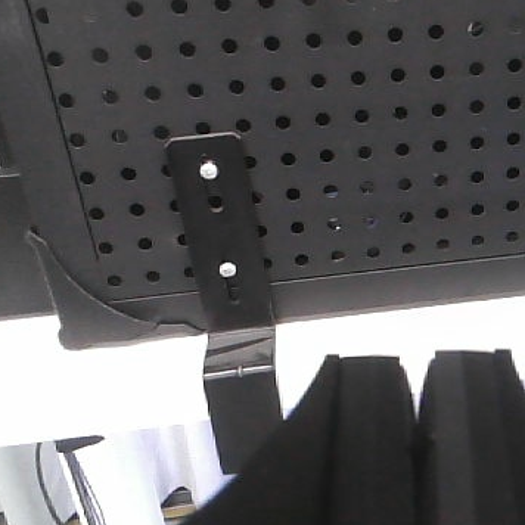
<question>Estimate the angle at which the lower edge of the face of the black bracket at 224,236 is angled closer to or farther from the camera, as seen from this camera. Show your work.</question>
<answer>Normal (right, down, forward): x=-0.04, y=0.47, z=-0.88
Result: 26 degrees farther</answer>
